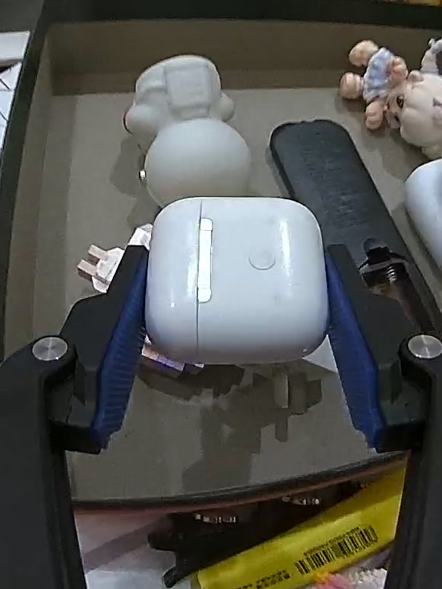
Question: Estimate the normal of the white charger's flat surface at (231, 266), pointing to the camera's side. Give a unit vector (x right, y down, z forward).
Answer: x=-0.06, y=-0.41, z=-0.91

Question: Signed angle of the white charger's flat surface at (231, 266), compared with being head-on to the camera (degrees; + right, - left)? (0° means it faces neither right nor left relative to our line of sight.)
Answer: -3

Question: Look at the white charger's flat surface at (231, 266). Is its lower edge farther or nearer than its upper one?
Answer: Nearer

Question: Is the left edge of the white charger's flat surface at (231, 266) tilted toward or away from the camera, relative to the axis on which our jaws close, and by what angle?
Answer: Away by 3 degrees

